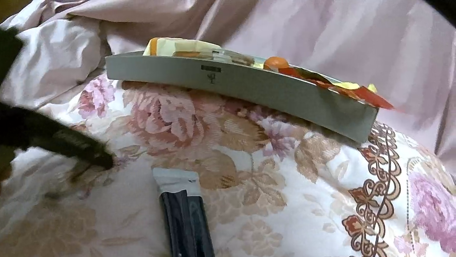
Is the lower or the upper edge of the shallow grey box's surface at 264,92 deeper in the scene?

lower

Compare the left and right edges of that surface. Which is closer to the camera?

right

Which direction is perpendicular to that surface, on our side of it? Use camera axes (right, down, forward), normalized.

x=-0.47, y=0.41, z=-0.78

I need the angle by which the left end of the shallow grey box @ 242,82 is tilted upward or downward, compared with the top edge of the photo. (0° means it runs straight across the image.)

up by 13°

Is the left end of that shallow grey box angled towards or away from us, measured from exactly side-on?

away

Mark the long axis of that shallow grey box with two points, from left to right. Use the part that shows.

104,66 and 371,129

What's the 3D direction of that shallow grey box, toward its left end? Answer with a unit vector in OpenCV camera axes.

x=-0.88, y=-0.28, z=0.38

